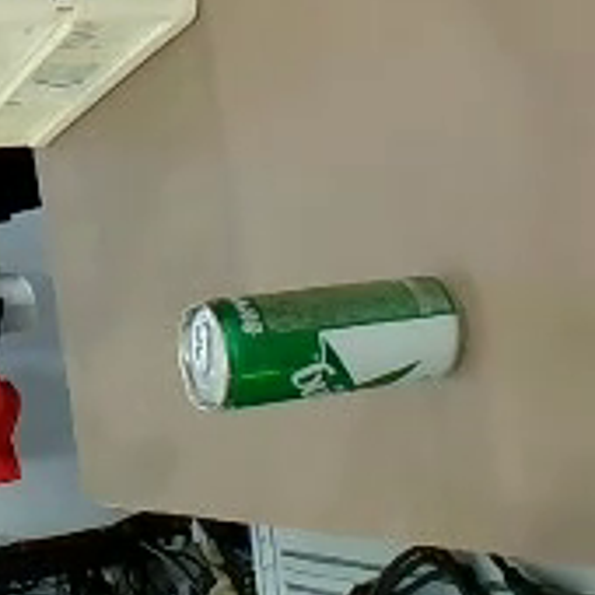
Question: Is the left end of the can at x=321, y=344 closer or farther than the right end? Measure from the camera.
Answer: closer

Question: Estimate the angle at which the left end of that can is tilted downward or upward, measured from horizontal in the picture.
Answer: down by 9°

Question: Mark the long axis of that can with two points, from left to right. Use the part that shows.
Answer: x=181, y=366 and x=461, y=322

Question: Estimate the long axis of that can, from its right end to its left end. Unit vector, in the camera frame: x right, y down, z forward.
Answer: (-0.88, 0.13, -0.45)

